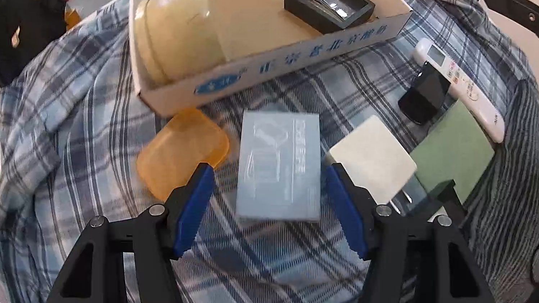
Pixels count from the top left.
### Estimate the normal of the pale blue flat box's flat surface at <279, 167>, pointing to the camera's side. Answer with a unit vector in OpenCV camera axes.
x=-0.02, y=-0.26, z=-0.97

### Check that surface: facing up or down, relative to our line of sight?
Up

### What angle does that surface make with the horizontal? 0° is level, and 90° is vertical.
3°

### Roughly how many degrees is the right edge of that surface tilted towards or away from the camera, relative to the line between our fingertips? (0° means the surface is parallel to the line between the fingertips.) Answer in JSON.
{"direction": "towards", "degrees": 2}

